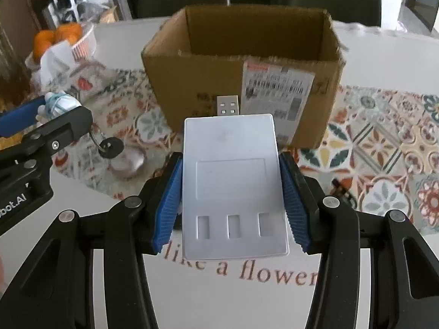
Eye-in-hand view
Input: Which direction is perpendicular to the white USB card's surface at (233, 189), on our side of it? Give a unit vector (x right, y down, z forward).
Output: x=-0.07, y=-0.32, z=-0.94
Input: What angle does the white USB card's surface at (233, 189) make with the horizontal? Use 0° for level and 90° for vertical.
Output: 12°
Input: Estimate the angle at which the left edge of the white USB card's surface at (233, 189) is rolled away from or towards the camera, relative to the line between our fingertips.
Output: 2° away from the camera
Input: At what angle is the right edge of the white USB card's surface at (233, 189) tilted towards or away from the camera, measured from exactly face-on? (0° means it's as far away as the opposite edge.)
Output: 1° towards the camera
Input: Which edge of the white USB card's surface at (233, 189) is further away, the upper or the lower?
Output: the upper edge
